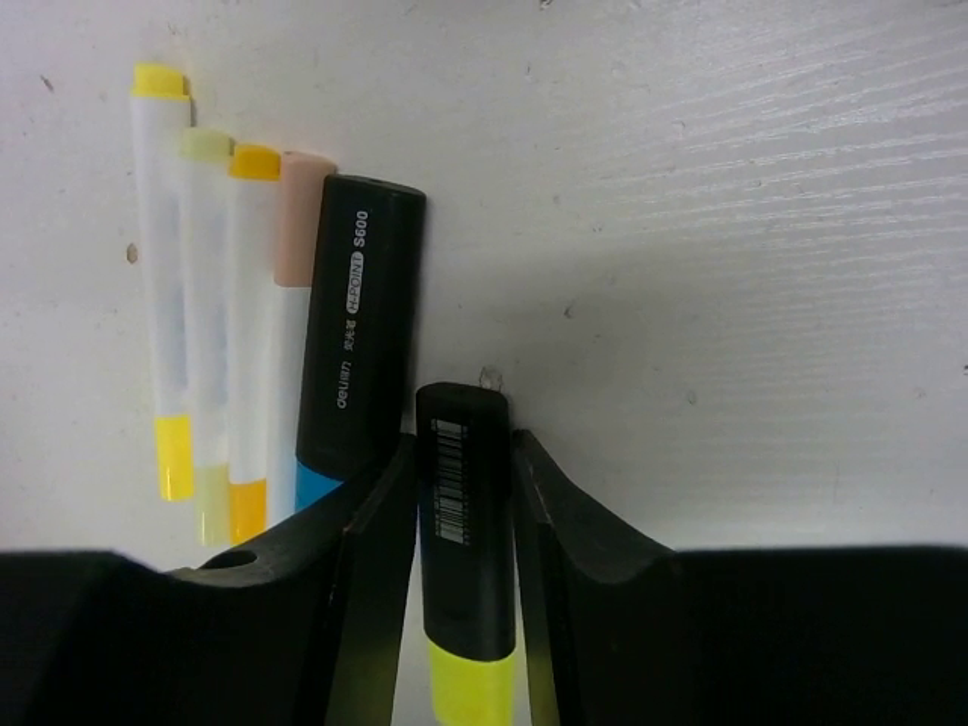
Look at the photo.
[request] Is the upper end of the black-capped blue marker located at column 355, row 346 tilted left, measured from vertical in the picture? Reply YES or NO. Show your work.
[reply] Ends: upper column 384, row 181; lower column 327, row 512
Result: NO
